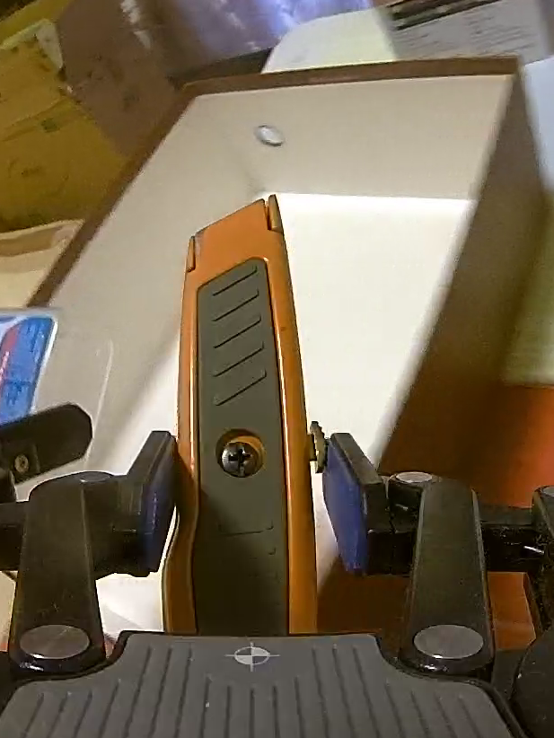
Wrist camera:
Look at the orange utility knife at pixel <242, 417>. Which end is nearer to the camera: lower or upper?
the lower end
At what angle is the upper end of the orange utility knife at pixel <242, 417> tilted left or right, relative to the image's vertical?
1° left
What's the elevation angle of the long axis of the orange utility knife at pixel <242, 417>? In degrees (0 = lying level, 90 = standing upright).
5°
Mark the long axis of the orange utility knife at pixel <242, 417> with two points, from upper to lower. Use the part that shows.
<240, 198> and <246, 635>
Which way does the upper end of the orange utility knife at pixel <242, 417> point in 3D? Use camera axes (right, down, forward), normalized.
[-0.04, -0.86, 0.51]
